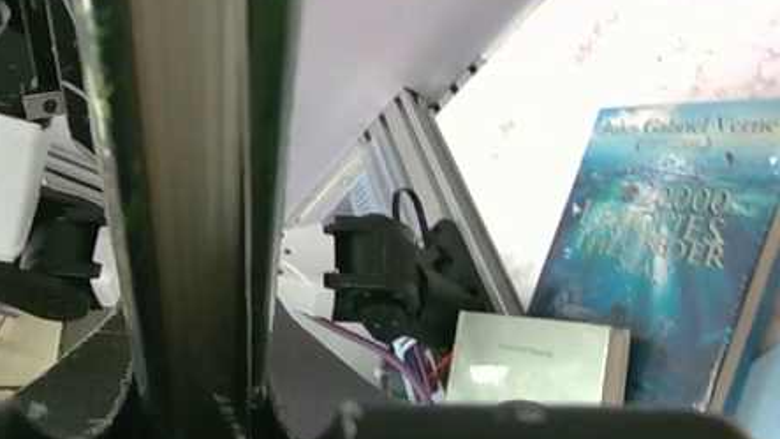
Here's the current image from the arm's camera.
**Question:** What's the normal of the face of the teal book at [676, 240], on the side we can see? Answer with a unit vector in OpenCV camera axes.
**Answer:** x=-0.77, y=-0.35, z=-0.53

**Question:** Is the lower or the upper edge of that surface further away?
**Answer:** the upper edge

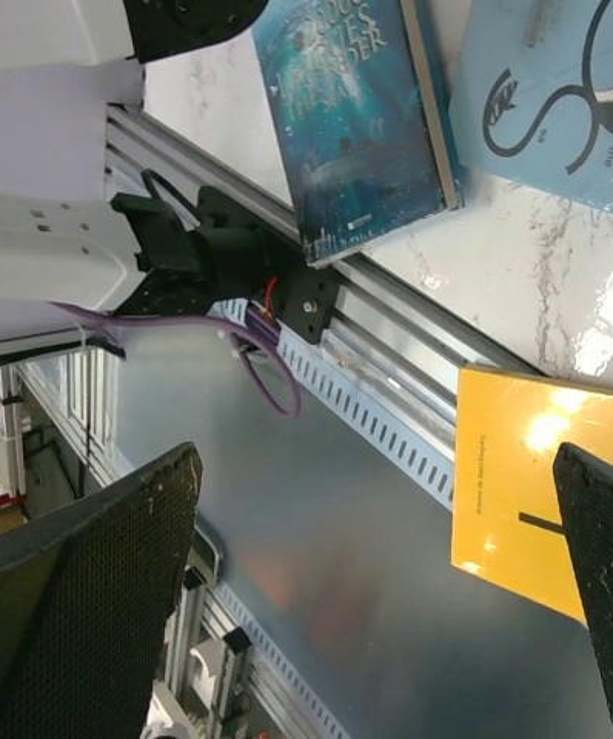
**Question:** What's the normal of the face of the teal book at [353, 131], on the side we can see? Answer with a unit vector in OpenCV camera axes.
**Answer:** x=-0.79, y=0.22, z=-0.57

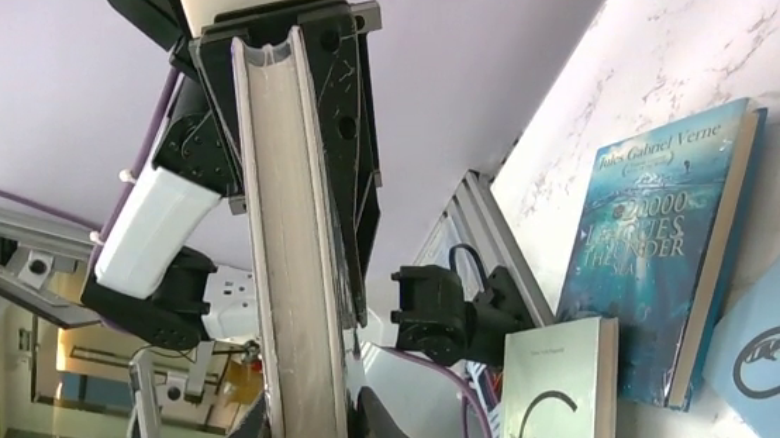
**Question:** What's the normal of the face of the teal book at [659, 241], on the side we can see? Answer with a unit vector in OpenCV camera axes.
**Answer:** x=-0.92, y=-0.29, z=-0.27

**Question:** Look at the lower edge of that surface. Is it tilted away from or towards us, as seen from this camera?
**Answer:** towards

